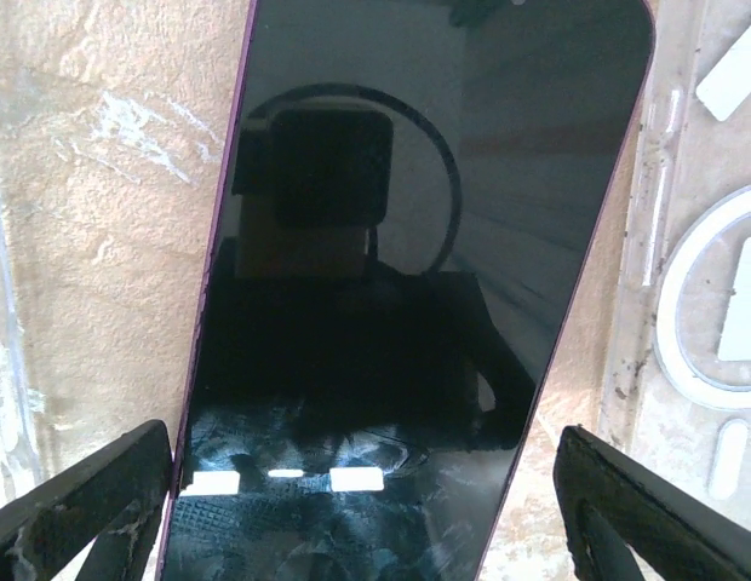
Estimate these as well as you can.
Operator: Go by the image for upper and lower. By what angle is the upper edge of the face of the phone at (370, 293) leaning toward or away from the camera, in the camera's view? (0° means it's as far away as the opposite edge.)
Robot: 13 deg toward.
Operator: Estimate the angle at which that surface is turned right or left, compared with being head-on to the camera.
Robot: 10 deg right.
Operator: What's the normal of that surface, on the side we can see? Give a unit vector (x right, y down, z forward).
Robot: (0.18, 0.22, -0.96)
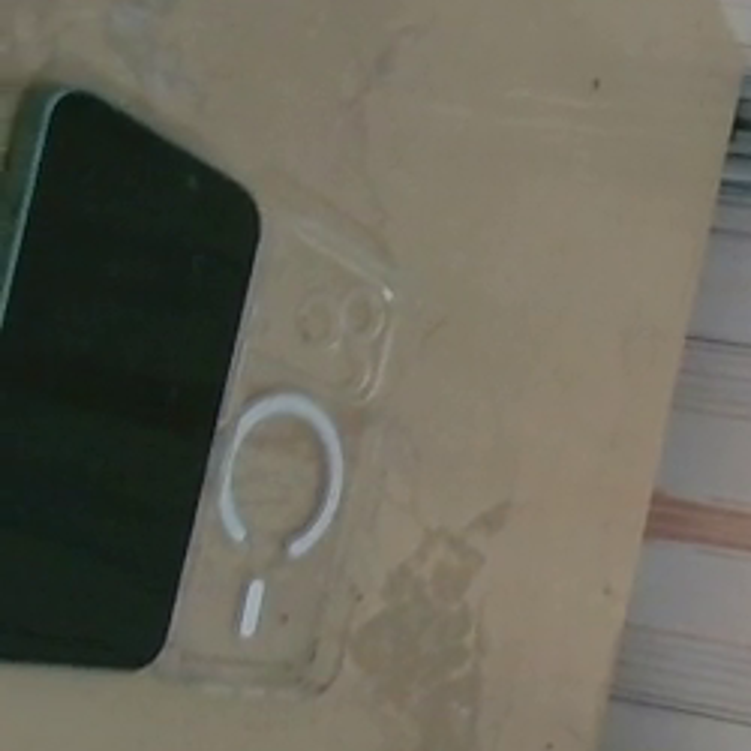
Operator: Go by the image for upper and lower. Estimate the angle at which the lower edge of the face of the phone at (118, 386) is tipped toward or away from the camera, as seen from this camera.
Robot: 8 deg away.
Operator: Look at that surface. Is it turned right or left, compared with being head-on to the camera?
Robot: Right.
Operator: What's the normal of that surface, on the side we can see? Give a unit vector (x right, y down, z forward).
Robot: (0.79, 0.11, -0.60)
